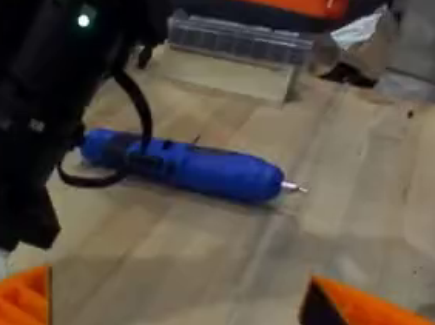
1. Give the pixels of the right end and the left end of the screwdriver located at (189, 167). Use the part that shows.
(305, 193) and (82, 143)
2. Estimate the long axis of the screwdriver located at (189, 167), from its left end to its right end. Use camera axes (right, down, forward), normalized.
[0.96, 0.24, -0.12]
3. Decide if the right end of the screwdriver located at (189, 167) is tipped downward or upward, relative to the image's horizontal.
Down
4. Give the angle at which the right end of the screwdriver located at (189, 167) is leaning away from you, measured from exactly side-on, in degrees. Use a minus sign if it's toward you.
-9
